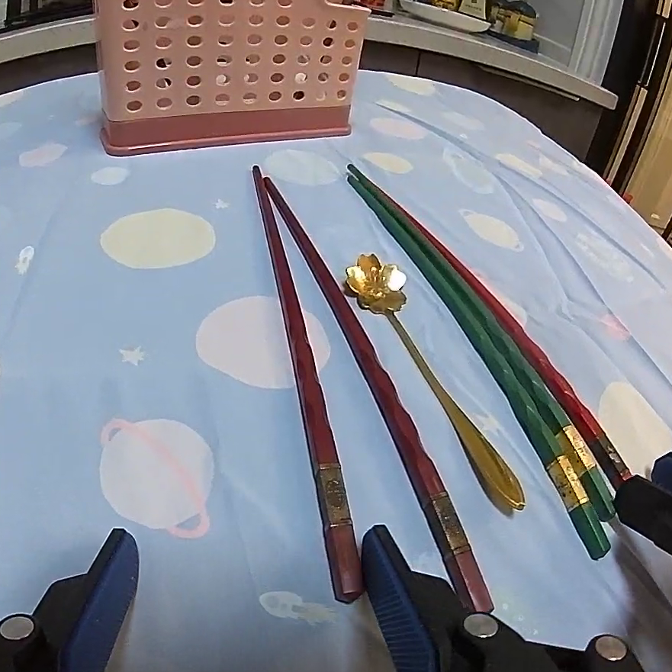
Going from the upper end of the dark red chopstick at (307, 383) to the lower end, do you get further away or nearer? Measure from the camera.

nearer

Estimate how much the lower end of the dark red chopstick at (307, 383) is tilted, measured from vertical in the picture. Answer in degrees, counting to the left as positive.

-13

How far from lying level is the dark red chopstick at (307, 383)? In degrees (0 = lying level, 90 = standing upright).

1 deg

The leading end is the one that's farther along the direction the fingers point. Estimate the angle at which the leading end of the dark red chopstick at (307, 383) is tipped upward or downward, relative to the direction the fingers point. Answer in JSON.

{"direction": "up", "degrees": 39}

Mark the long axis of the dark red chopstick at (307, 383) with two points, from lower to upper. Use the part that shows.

(351, 602) and (254, 166)

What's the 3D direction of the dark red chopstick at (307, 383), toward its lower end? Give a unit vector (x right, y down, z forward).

(0.21, 0.71, -0.67)

